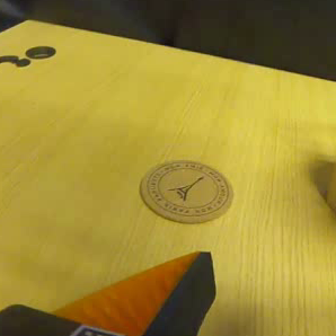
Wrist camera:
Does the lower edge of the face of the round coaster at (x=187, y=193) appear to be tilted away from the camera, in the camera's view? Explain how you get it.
Normal (right, down, forward): [0.05, -0.71, -0.70]
Result: no

